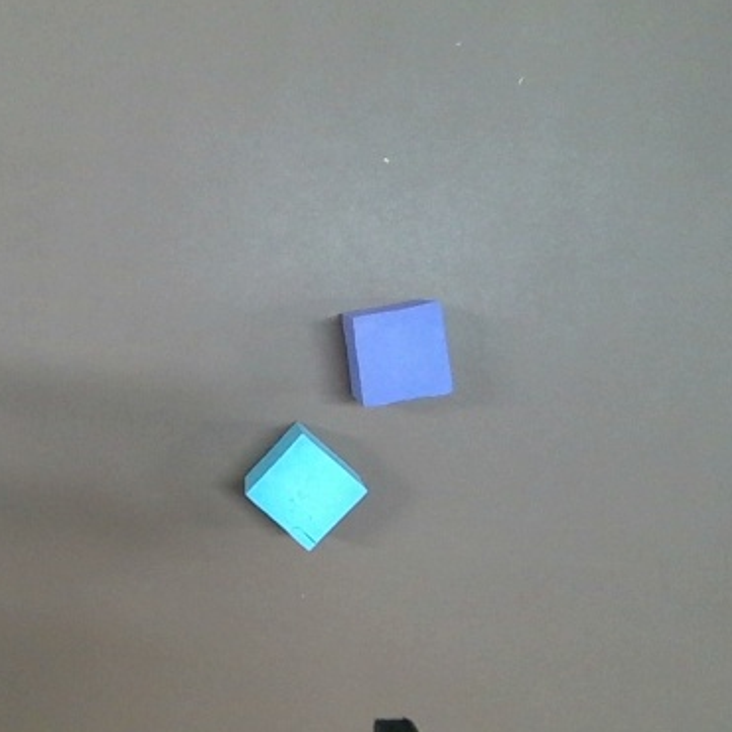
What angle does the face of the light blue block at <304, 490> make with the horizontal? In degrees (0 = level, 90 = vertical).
1°.
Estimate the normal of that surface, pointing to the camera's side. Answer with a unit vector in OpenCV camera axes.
(0.15, 0.06, -0.99)
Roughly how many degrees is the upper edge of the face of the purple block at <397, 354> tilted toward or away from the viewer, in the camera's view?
4° toward.
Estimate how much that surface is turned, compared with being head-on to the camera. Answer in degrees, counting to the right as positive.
11
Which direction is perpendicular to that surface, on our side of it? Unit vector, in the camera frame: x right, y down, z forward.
(0.15, 0.08, -0.99)
